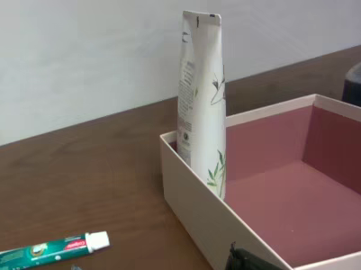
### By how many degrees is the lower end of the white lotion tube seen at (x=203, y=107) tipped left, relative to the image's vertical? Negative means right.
-2

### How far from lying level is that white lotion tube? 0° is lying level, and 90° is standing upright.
84 degrees.

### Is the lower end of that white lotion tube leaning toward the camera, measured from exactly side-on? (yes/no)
No.

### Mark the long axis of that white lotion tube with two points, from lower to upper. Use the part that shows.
(x=206, y=198) and (x=198, y=7)

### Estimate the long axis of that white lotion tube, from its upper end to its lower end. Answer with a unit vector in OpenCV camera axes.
x=0.08, y=0.92, z=0.38

